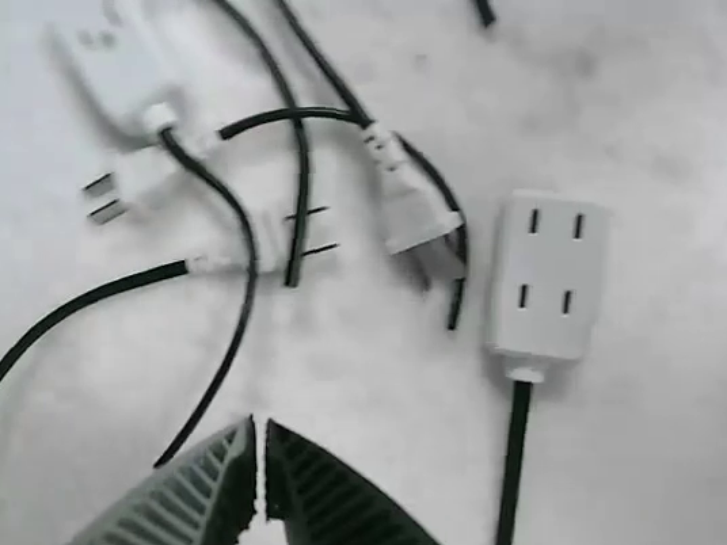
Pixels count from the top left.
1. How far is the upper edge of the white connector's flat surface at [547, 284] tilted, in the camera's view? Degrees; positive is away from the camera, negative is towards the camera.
-5
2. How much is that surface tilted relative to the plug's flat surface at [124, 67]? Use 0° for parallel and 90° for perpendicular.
7 degrees
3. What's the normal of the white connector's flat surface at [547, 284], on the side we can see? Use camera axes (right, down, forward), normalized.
[-0.03, 0.07, -1.00]
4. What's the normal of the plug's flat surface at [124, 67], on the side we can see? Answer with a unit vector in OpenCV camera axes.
[0.08, 0.04, -1.00]
